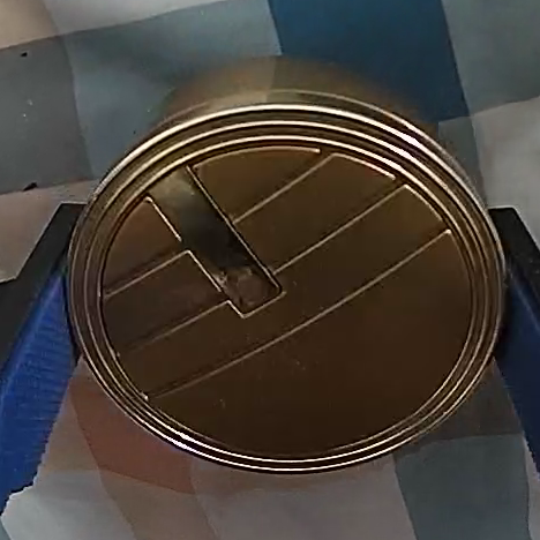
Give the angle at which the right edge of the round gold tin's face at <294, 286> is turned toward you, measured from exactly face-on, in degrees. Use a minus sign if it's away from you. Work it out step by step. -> Normal (right, down, forward): [-0.06, 0.41, -0.91]
Result: 2
